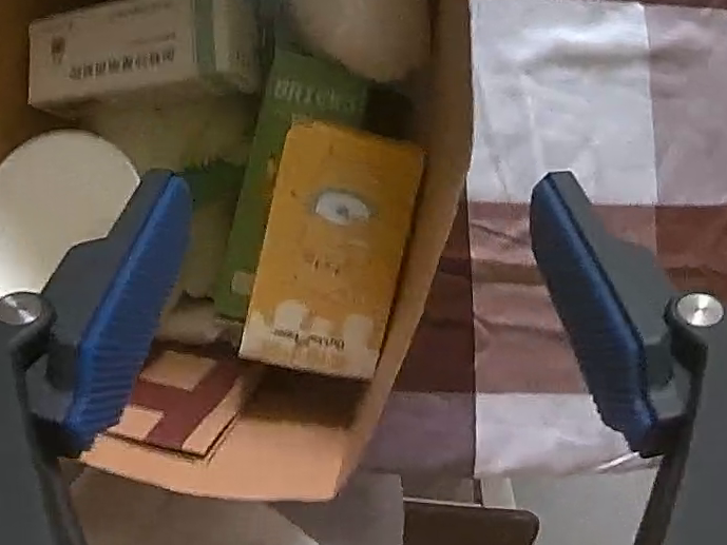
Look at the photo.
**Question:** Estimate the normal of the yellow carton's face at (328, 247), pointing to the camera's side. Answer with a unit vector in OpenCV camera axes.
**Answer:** (0.13, 0.21, -0.97)

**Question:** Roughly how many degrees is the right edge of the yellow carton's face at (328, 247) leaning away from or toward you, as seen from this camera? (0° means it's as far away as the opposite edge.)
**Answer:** 4° away

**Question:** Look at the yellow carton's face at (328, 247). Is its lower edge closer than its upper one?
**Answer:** Nope

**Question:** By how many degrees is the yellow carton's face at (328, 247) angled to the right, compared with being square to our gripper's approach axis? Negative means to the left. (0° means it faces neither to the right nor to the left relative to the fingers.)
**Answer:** 7

